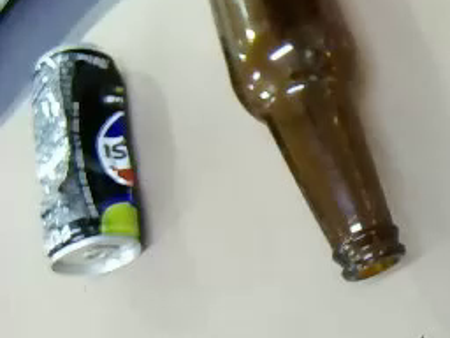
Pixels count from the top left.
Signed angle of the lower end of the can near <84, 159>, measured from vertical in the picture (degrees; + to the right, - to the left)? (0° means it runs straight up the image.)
5

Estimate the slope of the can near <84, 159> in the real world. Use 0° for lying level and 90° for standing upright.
1°

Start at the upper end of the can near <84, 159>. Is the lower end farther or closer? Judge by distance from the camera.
Closer

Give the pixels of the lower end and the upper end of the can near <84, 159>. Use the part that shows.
<98, 273> and <80, 44>

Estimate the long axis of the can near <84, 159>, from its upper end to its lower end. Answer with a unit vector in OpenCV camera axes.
[0.17, 0.92, -0.34]

